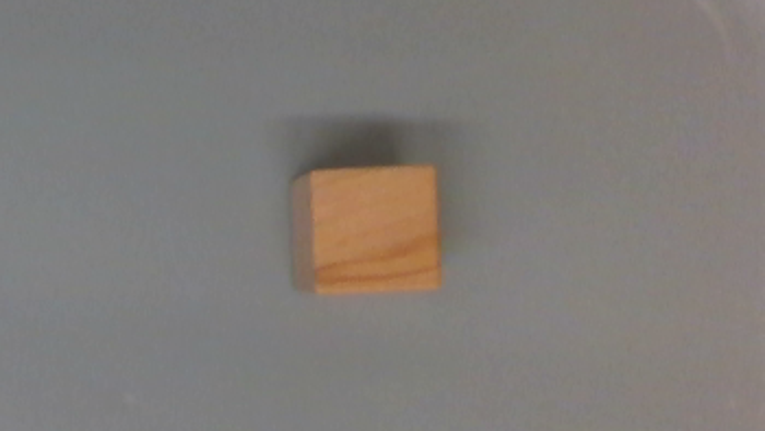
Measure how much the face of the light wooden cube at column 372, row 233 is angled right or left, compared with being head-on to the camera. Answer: 13 degrees right
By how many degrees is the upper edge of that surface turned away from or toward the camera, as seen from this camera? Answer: 1 degree away from the camera
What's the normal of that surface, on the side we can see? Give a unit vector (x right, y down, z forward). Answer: (0.23, -0.04, -0.97)
